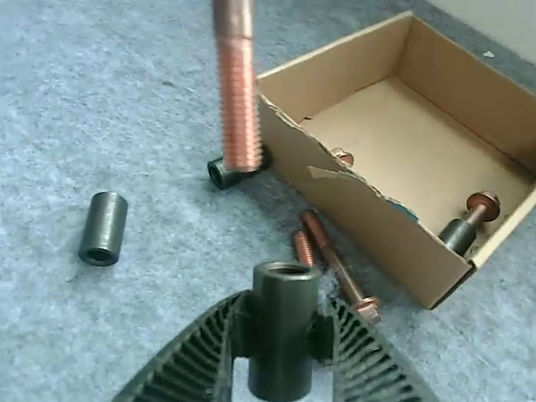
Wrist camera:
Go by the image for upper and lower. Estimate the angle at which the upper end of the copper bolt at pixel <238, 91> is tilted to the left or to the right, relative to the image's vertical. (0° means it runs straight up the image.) 5° to the left.
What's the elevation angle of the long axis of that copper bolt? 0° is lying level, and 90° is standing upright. 43°.
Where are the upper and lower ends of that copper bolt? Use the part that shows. <229, 0> and <245, 171>
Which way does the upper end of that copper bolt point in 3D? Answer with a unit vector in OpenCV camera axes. x=-0.08, y=-0.99, z=-0.11
